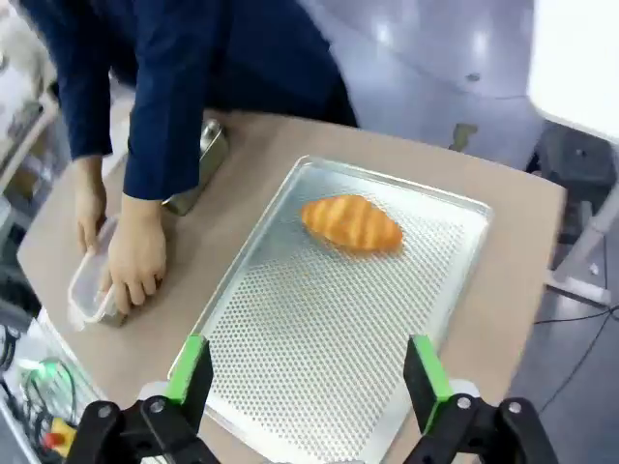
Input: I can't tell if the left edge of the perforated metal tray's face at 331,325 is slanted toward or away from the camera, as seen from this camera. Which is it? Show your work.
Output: Normal (right, down, forward): [-0.32, -0.47, -0.83]
Result: away from the camera
